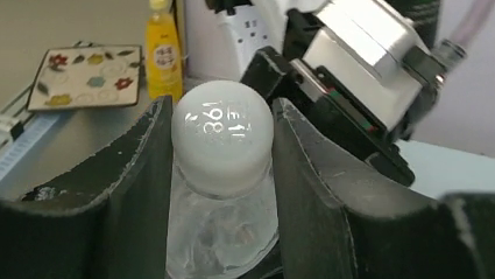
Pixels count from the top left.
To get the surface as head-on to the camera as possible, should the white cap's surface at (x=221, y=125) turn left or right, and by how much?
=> 0 degrees.
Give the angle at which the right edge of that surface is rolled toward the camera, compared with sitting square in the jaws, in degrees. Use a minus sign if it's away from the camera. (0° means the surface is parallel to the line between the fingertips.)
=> -1
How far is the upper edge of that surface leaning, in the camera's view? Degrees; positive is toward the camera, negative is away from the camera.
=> -19
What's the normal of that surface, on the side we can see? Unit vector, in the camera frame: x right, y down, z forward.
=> (0.05, -0.29, -0.95)
